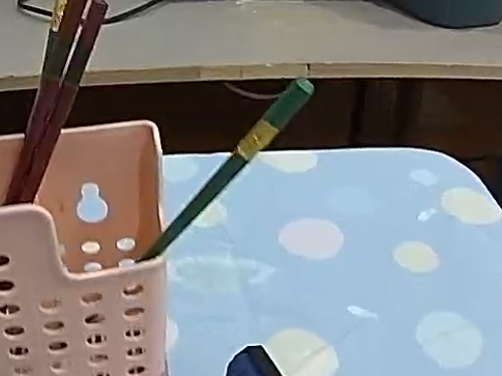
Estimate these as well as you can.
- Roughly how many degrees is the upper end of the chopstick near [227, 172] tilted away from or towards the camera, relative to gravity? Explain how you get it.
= Ends: upper [308, 80]; lower [142, 262]
Axis, lower to upper (right, down, forward): x=0.56, y=-0.56, z=-0.61
Up: x=0.05, y=-0.82, z=-0.56
Result: 14° towards.
